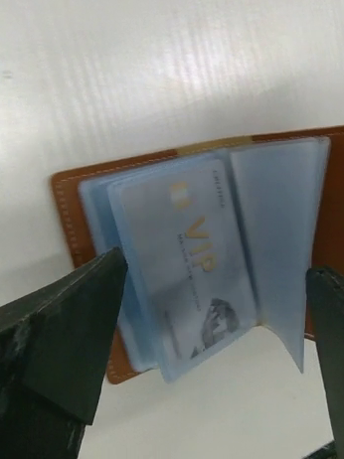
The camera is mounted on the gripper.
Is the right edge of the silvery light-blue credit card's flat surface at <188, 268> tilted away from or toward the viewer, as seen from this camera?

away

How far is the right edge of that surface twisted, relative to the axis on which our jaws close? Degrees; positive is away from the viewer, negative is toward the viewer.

27

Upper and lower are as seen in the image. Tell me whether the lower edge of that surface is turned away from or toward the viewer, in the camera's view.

away

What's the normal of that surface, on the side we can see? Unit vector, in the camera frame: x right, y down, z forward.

[0.32, 0.15, -0.94]

